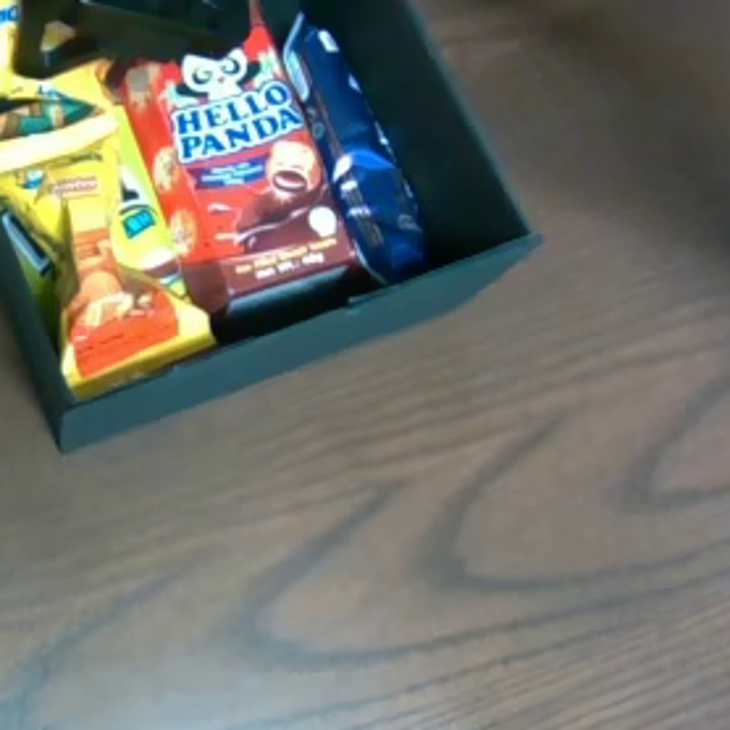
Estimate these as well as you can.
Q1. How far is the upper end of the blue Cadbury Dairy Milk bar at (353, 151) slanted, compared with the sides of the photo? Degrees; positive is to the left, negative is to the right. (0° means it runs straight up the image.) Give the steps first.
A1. Ends: upper (295, 20); lower (409, 276)
Result: 24

